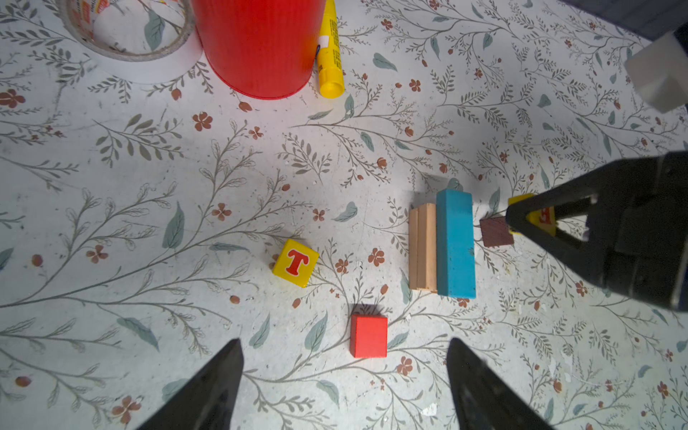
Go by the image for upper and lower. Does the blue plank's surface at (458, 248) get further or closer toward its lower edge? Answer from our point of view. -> closer
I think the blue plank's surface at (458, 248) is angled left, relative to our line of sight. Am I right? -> no
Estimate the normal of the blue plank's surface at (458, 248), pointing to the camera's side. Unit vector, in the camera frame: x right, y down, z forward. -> x=0.27, y=-0.21, z=-0.94
